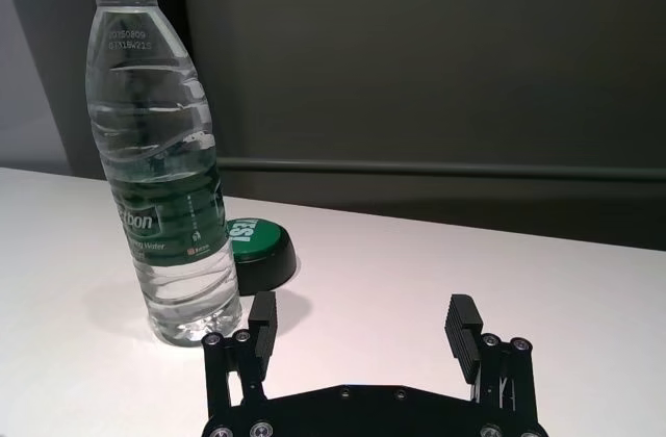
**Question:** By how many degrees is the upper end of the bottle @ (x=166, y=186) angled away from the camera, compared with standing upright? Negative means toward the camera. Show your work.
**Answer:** Ends: upper (x=128, y=0); lower (x=198, y=343)
Axis, lower to upper (right, down, forward): (-0.01, -0.92, -0.40)
Up: (-0.01, -0.90, -0.43)
Result: 2

